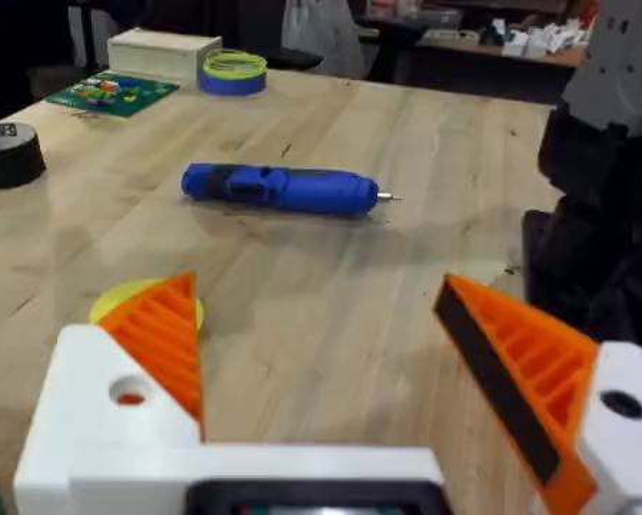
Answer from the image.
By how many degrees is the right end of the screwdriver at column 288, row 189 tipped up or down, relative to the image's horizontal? 6 deg down
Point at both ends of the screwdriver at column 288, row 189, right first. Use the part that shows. column 400, row 200 and column 182, row 178
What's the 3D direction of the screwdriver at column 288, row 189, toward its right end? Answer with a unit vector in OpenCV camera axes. (0.99, 0.14, -0.02)
